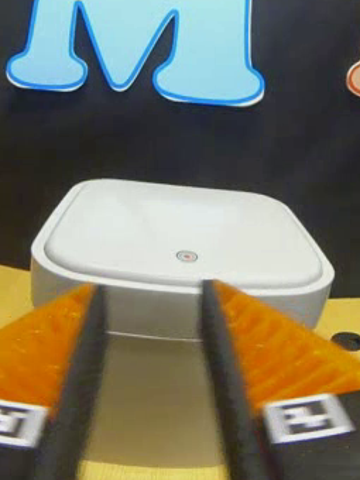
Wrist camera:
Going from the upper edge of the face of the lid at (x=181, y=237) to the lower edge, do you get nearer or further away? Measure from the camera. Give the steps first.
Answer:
Normal (right, down, forward): x=0.12, y=-0.88, z=-0.45
Result: nearer
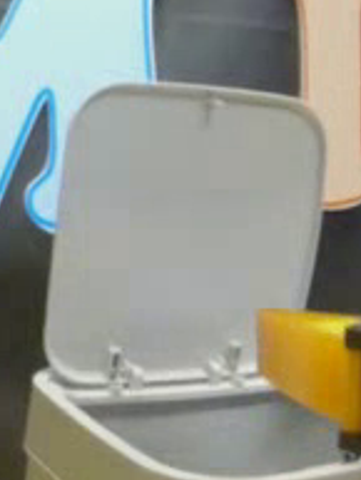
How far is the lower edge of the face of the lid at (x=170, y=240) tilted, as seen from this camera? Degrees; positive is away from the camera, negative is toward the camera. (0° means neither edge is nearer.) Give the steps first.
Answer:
Normal (right, down, forward): x=0.55, y=0.10, z=-0.83
Result: 7
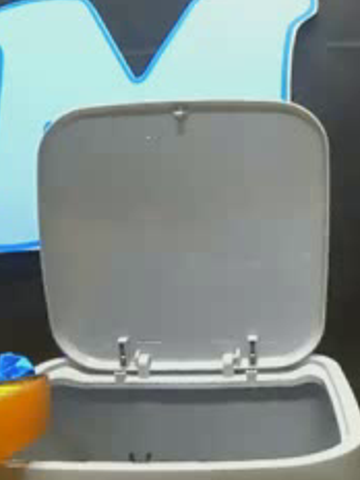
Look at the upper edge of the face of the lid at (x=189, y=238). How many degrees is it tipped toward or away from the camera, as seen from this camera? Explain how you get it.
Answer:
Normal (right, down, forward): x=-0.13, y=0.16, z=-0.98
Result: 9° toward the camera
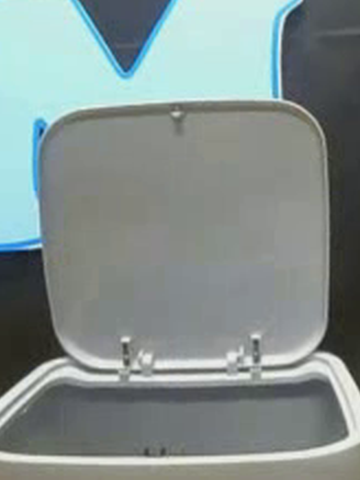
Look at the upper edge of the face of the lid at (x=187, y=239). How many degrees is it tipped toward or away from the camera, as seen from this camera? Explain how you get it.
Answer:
Normal (right, down, forward): x=-0.11, y=0.19, z=-0.98
Result: 11° toward the camera
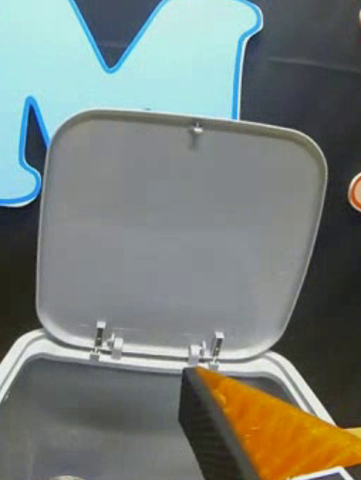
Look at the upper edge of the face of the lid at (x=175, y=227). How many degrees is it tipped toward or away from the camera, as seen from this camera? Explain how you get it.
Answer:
Normal (right, down, forward): x=0.06, y=0.34, z=-0.94
Result: 18° toward the camera
